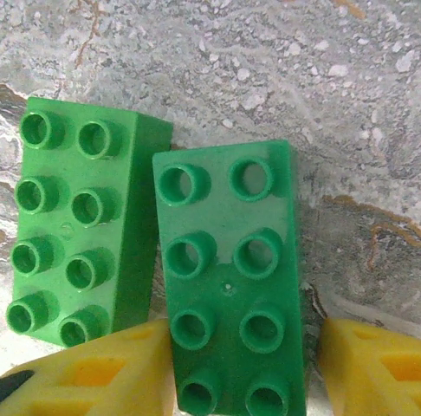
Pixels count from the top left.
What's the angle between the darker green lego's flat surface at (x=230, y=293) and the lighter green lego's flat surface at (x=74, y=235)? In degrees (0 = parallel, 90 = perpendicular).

2 deg

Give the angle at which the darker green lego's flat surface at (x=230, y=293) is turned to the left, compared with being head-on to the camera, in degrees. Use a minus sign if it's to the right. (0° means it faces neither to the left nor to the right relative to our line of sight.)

14

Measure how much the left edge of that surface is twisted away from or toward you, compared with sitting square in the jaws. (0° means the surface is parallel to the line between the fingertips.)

10 deg away

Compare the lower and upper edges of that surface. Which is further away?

Lower

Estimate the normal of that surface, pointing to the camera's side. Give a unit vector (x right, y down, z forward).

(-0.28, 0.12, -0.95)

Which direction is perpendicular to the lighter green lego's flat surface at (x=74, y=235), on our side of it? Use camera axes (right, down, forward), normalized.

(-0.32, 0.11, -0.94)

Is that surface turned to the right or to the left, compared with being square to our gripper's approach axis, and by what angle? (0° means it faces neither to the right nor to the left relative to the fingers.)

12 deg left

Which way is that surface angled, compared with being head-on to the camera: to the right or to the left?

Left

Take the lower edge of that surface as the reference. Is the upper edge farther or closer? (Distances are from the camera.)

Closer

